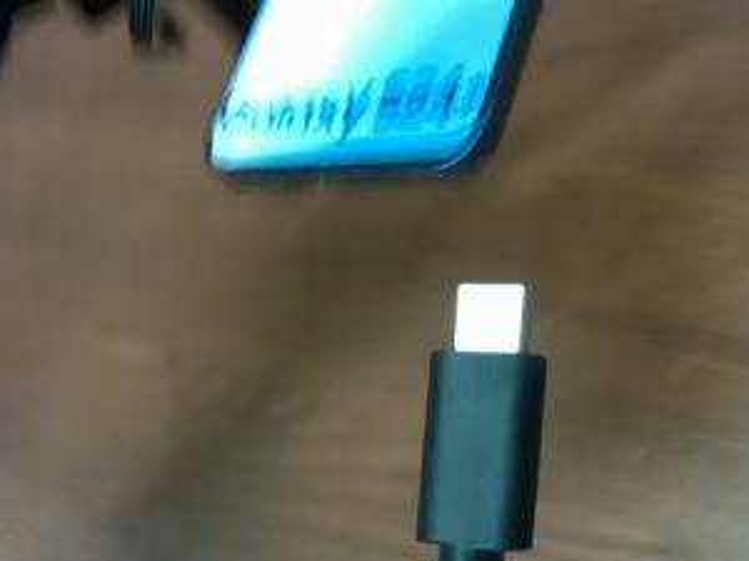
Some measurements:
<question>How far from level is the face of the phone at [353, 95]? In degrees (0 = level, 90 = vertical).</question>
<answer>6°.</answer>
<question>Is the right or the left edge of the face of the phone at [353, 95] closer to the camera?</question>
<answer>Right.</answer>
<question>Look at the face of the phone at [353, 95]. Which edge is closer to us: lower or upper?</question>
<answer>Lower.</answer>
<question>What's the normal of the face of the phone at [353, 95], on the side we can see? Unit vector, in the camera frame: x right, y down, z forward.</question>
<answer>x=-0.53, y=-0.40, z=-0.74</answer>
